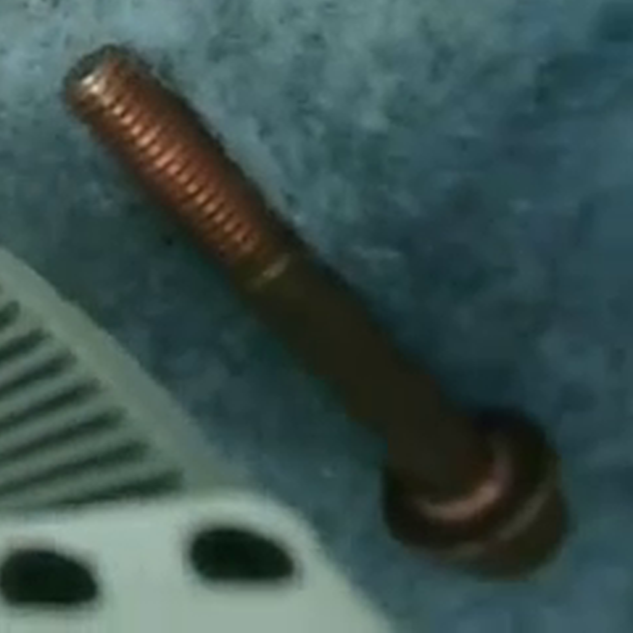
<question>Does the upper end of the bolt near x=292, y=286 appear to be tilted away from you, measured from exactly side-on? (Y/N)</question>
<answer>N</answer>
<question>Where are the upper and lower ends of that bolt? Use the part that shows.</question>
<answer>x=86, y=56 and x=538, y=566</answer>
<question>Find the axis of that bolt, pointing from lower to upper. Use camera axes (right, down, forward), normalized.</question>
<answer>x=-0.56, y=-0.67, z=-0.49</answer>
